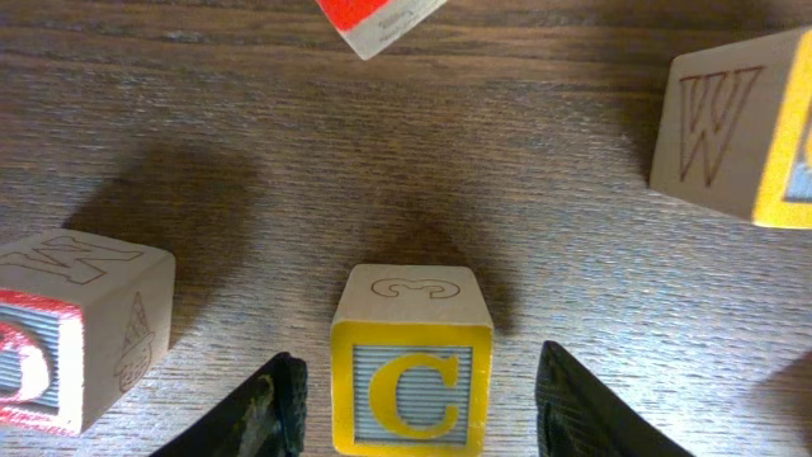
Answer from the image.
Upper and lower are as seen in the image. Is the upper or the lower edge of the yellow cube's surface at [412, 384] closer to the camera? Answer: Upper
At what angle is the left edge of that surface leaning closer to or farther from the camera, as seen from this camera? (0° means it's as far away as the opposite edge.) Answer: 0 deg
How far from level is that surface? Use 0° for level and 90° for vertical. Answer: 1 deg
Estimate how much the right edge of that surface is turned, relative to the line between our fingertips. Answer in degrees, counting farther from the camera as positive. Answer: -1
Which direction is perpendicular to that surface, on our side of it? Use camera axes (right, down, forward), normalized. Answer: (-0.02, 0.20, -0.98)
